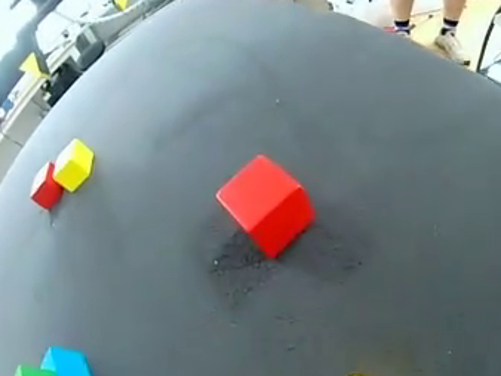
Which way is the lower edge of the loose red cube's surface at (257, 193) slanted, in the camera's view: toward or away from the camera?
toward
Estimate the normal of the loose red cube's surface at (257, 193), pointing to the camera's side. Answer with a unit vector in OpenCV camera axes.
[-0.39, -0.55, -0.74]
